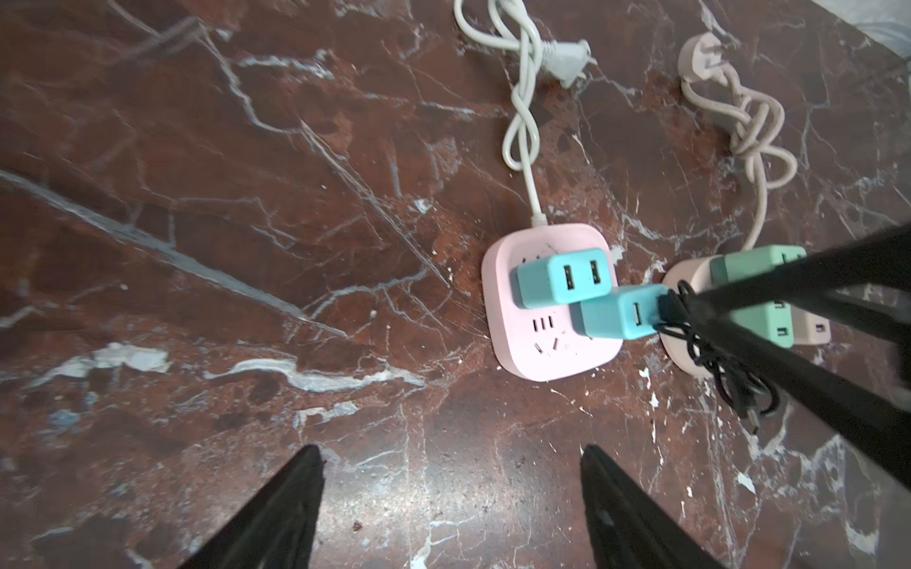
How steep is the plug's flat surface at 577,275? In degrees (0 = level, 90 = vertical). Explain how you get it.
Normal (right, down, forward): (0.31, -0.09, -0.95)
Up: (0.31, -0.10, -0.94)
Result: 1°

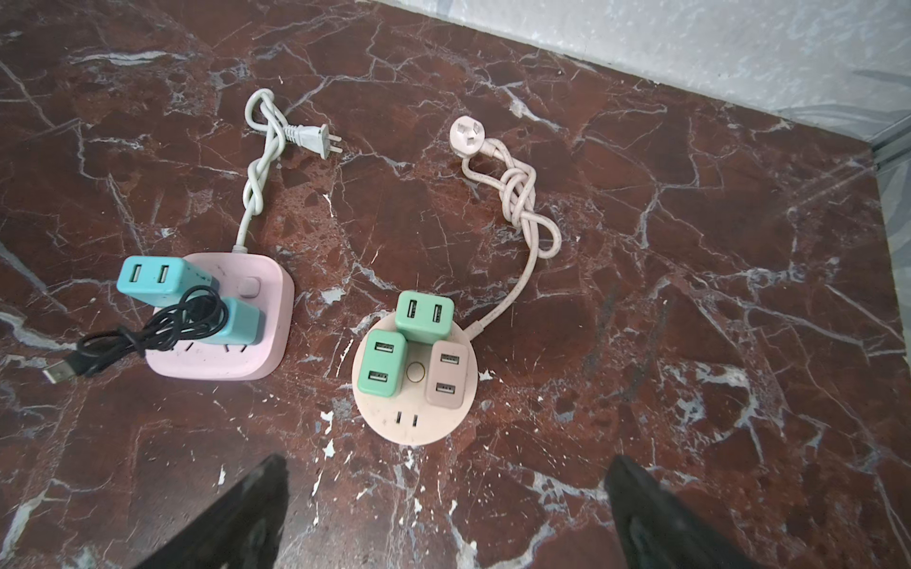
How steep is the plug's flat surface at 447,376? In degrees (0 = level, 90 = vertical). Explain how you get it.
Normal (right, down, forward): (0.08, -0.31, -0.95)
Up: (0.10, -0.32, -0.94)
Result: 1°

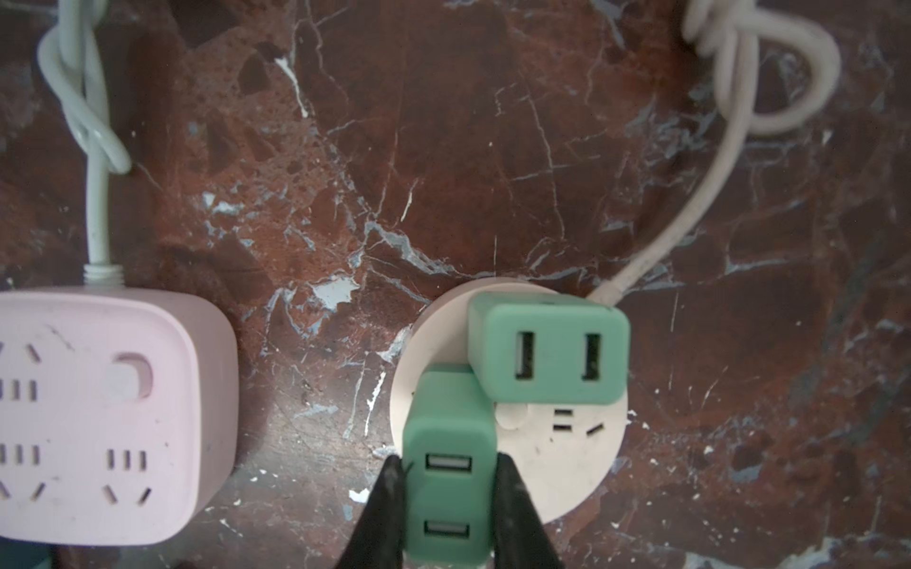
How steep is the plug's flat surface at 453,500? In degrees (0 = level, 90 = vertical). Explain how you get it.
Normal (right, down, forward): (0.03, 0.05, -1.00)
Up: (0.07, 0.08, -0.99)
Result: 3°

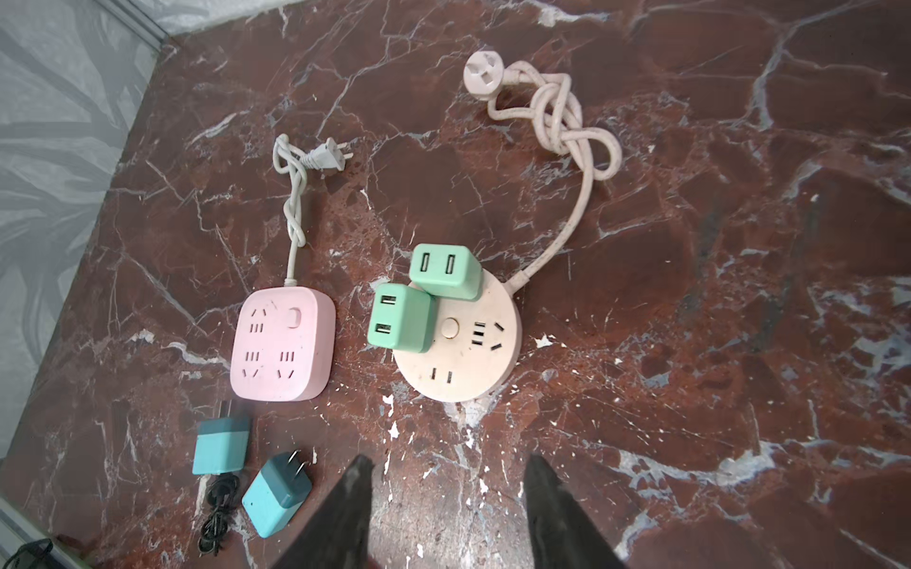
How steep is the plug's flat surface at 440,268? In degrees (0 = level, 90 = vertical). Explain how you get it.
Normal (right, down, forward): (-0.30, -0.26, -0.92)
Up: (-0.30, -0.24, -0.92)
Result: 1°

